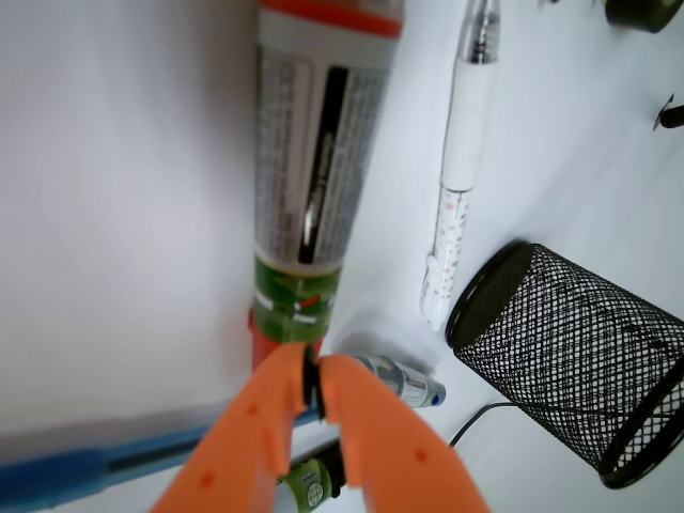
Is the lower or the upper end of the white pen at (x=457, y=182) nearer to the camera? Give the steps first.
Ends: upper (x=487, y=0); lower (x=432, y=329)
Axis, lower to upper (right, down, forward): [-0.07, -0.73, -0.67]
Result: upper
